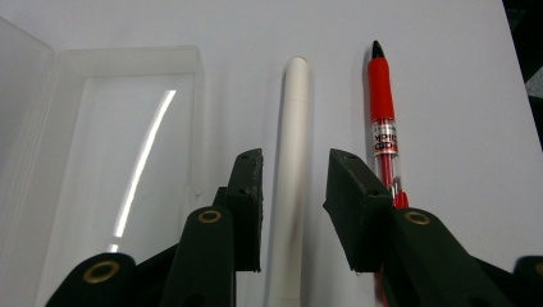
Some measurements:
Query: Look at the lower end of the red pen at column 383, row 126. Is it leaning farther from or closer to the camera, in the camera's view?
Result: closer
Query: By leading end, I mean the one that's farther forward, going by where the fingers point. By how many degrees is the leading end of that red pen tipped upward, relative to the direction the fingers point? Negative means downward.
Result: 51
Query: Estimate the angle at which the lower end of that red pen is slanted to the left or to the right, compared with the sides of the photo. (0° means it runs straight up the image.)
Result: right by 7°
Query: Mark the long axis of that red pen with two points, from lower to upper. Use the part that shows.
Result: column 392, row 208 and column 373, row 41
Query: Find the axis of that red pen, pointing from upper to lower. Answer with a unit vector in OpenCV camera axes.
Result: x=-0.05, y=0.93, z=-0.36
